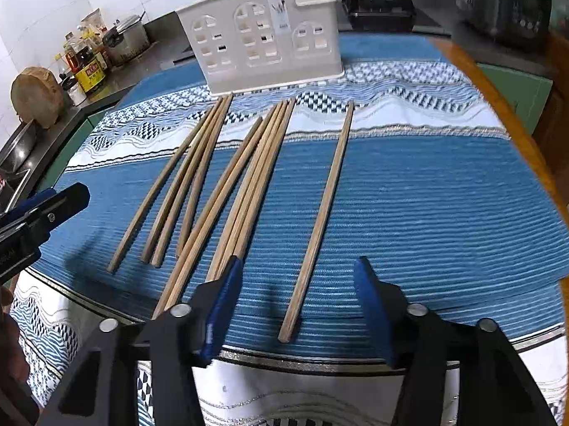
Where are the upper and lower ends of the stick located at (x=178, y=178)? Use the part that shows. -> (x=221, y=99) and (x=143, y=262)
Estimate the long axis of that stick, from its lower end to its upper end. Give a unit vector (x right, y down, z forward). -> (0.15, -0.84, 0.52)
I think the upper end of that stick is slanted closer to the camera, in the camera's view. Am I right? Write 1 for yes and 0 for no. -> 0
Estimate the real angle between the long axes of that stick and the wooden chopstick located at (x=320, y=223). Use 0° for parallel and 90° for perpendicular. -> 10°
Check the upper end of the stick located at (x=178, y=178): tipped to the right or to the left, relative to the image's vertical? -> to the right
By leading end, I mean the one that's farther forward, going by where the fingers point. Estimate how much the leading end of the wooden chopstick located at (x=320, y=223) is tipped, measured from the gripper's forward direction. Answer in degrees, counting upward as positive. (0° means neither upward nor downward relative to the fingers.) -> 42
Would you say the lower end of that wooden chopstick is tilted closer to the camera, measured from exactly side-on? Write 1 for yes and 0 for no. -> 1
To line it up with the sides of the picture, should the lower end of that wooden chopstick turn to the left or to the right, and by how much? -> turn it to the right by 16°
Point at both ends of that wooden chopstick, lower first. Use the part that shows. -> (x=283, y=342) and (x=352, y=101)
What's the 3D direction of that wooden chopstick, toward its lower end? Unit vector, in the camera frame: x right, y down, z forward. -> (-0.31, 0.83, -0.46)
